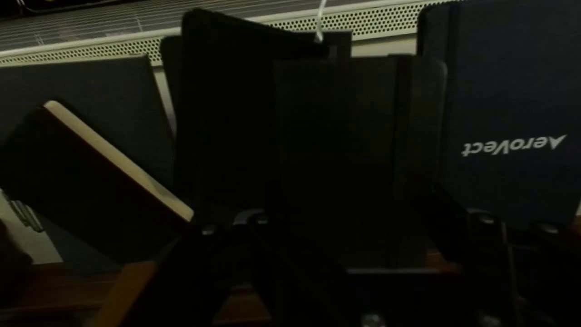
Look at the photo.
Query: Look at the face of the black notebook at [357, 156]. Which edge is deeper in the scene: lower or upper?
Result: The lower edge.
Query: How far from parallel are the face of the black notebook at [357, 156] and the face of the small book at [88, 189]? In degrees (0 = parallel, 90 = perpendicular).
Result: 9°.
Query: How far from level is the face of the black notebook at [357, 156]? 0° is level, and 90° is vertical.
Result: 10°.
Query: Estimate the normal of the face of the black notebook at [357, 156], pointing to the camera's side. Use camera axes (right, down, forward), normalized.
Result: (-0.06, 0.38, -0.92)
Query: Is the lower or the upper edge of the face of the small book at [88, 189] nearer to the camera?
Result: The upper edge.
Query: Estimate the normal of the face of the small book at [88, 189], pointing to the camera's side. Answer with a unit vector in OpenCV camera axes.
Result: (0.02, 0.51, -0.86)
